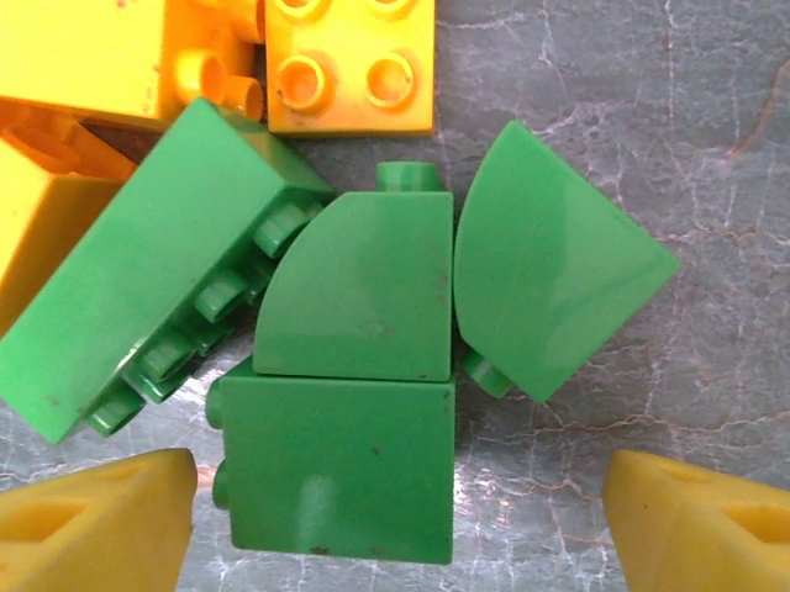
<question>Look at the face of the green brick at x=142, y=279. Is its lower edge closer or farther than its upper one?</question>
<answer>Farther</answer>
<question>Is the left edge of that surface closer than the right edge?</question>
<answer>No</answer>
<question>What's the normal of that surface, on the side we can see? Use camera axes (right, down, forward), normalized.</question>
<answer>[-0.13, 0.17, -0.98]</answer>
